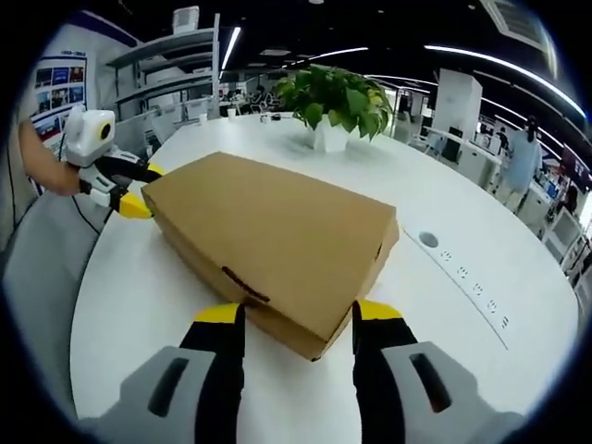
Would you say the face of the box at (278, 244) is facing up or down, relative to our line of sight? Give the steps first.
Normal (right, down, forward): [0.01, -0.77, -0.63]
Result: Up.
